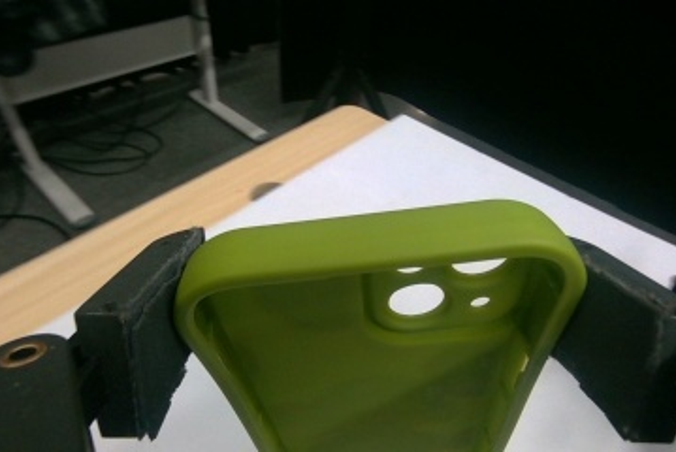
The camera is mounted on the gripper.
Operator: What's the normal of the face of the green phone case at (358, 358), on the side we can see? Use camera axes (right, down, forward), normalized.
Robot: [0.04, 0.59, -0.80]
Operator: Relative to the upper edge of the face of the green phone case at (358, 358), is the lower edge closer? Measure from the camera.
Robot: No.
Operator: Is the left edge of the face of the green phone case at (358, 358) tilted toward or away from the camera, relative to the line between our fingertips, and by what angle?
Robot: 2° toward the camera.
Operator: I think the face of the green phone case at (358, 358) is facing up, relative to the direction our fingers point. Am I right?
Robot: No.
